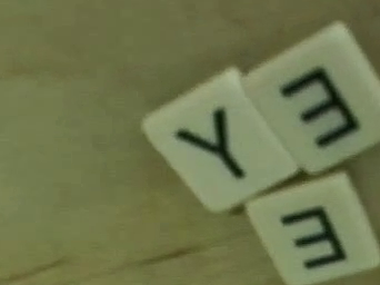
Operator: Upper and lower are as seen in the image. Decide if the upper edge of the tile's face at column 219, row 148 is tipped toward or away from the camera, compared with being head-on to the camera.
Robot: toward the camera
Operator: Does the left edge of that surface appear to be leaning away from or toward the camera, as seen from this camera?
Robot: away from the camera
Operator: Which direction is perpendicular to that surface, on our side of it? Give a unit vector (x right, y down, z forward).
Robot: x=-0.28, y=0.42, z=-0.86
